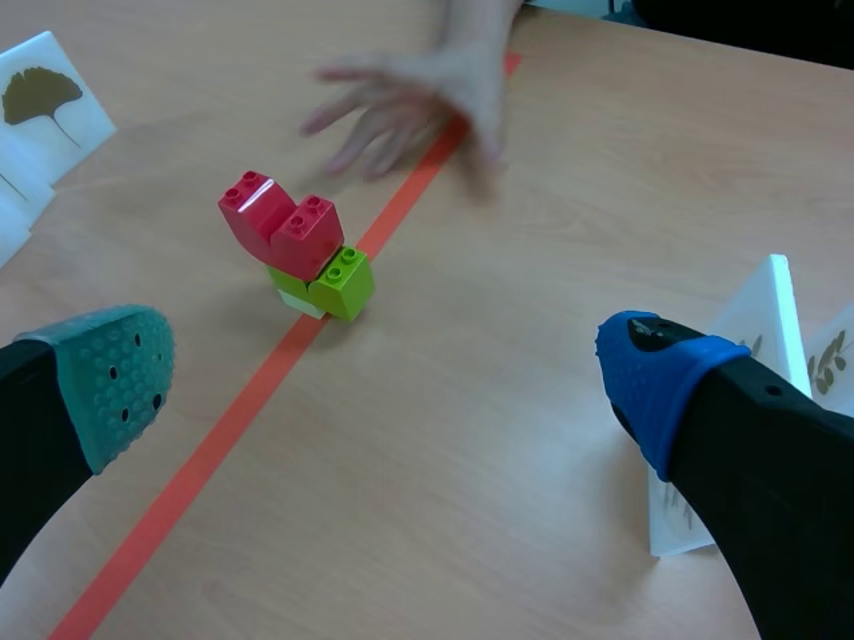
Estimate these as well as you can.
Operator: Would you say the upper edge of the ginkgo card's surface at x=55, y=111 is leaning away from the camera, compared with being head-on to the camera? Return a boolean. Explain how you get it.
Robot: Normal (right, down, forward): [0.88, 0.39, -0.27]
Result: False
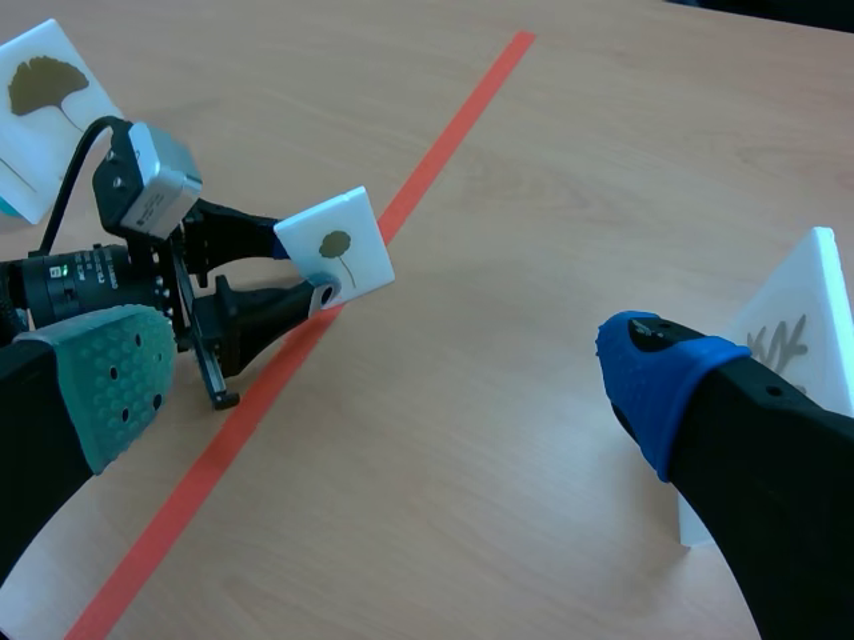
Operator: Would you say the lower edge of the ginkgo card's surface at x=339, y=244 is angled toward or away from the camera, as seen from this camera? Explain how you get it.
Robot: Normal (right, down, forward): [0.33, 0.71, -0.63]
Result: Away
